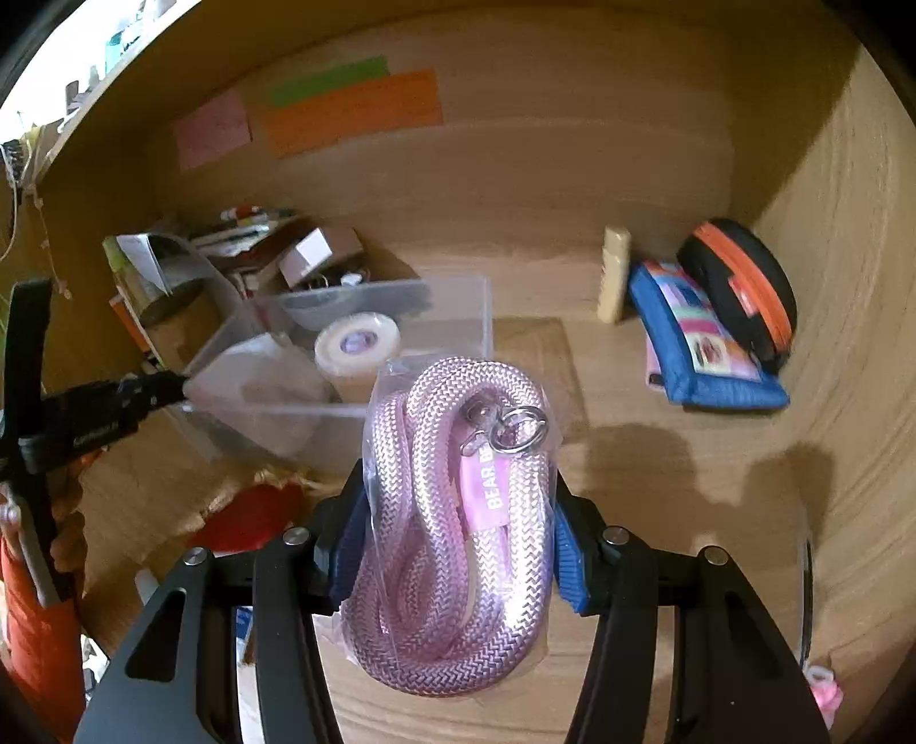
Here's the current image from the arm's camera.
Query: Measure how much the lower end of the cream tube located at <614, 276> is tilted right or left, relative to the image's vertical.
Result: 5 deg left
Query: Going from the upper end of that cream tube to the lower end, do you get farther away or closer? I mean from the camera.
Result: farther away
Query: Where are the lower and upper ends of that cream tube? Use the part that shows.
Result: <608, 323> and <617, 228>
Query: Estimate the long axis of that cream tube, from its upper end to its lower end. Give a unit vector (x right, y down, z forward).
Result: x=0.13, y=0.76, z=0.64
